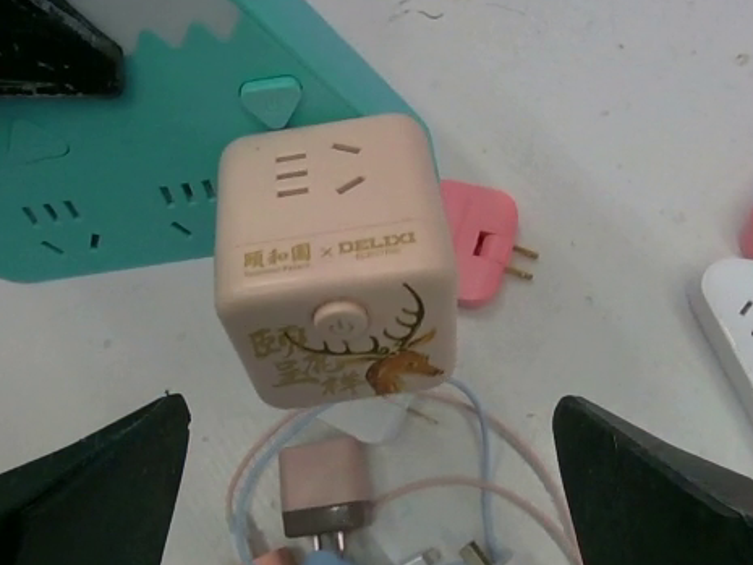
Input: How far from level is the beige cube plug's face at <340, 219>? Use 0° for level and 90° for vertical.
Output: 19°
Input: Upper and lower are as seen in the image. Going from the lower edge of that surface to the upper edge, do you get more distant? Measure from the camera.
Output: yes
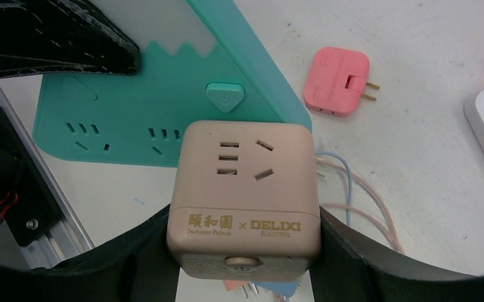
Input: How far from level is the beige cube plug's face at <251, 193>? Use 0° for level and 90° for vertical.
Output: 29°
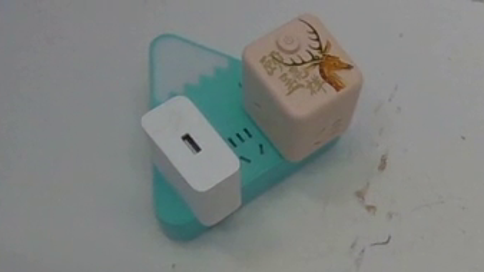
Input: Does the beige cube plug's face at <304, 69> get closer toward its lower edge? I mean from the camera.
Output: yes
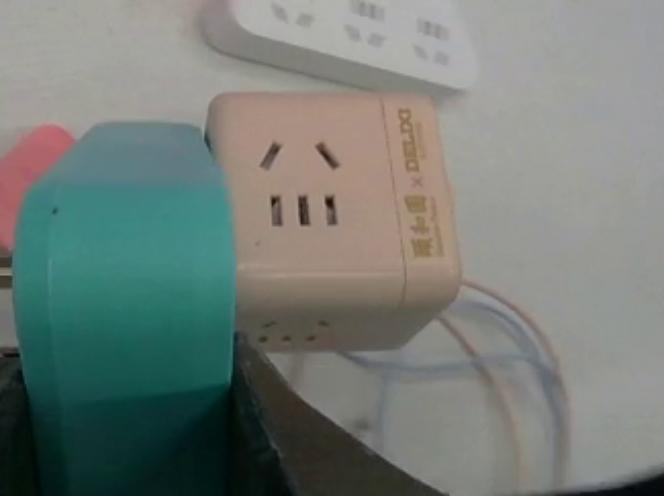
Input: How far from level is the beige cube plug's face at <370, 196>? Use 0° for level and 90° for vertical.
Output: 17°
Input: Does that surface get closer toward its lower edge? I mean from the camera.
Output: yes
